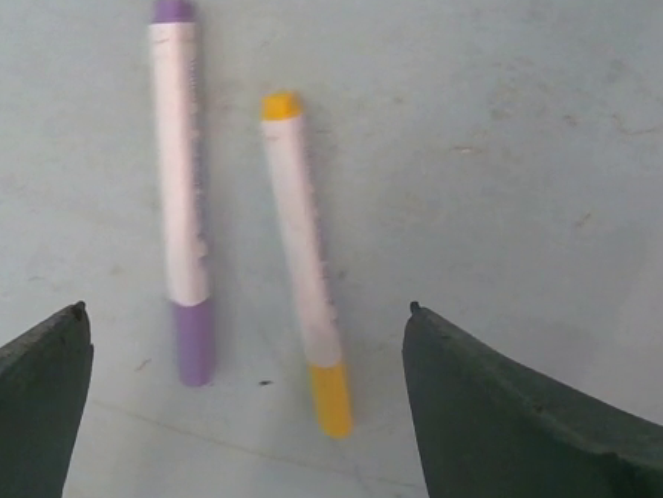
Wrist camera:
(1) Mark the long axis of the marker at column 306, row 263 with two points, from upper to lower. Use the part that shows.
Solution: column 275, row 93 and column 338, row 438
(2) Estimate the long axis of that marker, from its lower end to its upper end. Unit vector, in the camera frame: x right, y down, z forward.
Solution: [-0.15, -0.92, -0.35]
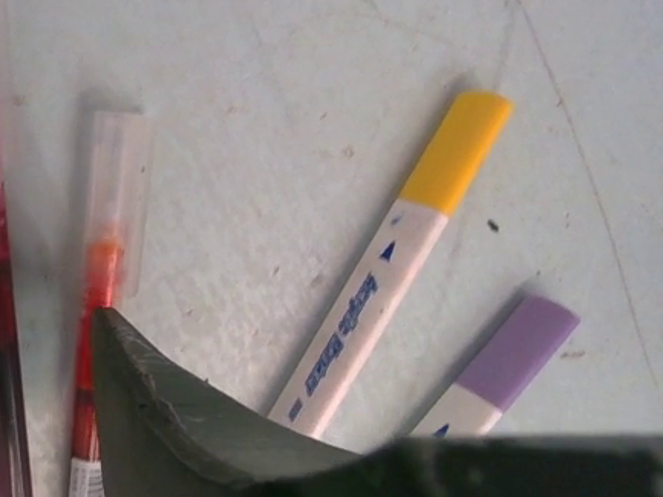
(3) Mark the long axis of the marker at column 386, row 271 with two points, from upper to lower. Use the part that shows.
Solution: column 492, row 93 and column 290, row 430
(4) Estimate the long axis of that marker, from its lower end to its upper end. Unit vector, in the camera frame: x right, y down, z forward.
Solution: [0.47, -0.88, 0.10]
